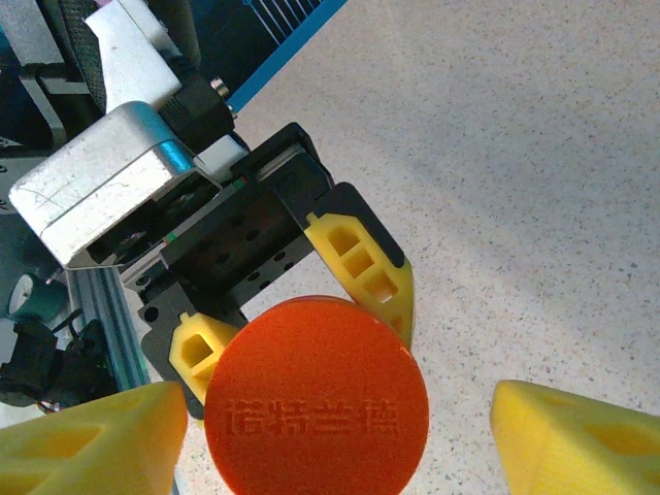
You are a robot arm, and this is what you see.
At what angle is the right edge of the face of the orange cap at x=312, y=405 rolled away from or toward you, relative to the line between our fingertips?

1° away.

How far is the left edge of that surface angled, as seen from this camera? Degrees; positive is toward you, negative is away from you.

-2

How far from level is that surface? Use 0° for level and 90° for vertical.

36°.

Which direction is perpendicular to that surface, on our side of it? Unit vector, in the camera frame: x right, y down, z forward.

x=0.01, y=-0.14, z=-0.99

